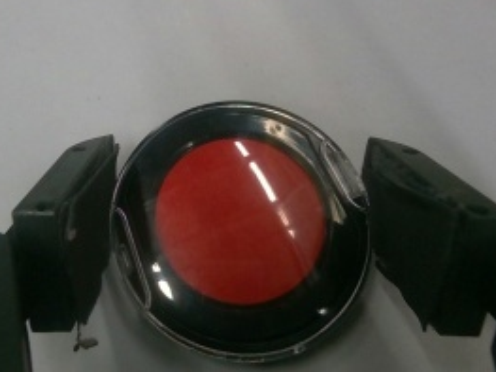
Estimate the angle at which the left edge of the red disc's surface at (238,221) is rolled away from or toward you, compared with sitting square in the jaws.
Away by 1 degree
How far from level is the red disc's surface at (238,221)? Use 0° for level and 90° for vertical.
1 degree
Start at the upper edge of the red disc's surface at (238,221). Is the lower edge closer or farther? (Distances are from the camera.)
Closer
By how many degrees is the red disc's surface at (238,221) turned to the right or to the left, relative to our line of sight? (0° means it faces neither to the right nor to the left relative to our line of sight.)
Right by 5 degrees
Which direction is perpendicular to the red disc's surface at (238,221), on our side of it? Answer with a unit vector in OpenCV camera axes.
[0.10, -0.35, -0.93]
